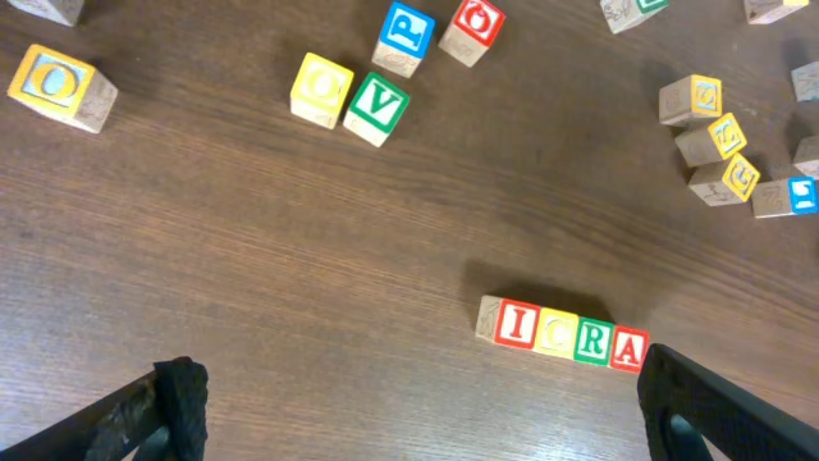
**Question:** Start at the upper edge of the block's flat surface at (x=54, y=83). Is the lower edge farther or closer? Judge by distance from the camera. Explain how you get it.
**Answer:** Normal (right, down, forward): [0.24, -0.08, -0.97]
Result: closer

